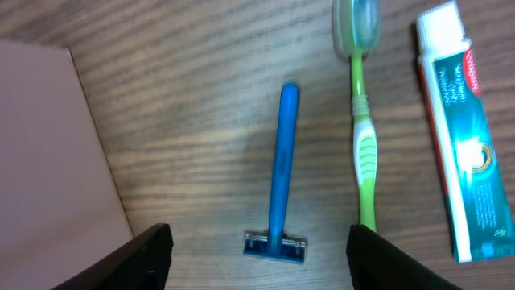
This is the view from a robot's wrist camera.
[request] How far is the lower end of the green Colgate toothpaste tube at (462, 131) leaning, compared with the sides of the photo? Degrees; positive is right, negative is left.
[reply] 11
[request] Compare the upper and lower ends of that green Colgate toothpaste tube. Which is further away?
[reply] Lower
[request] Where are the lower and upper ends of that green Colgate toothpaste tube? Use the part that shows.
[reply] (489, 265) and (437, 6)
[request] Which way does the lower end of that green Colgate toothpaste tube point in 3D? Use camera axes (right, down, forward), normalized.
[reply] [0.35, 0.91, 0.22]
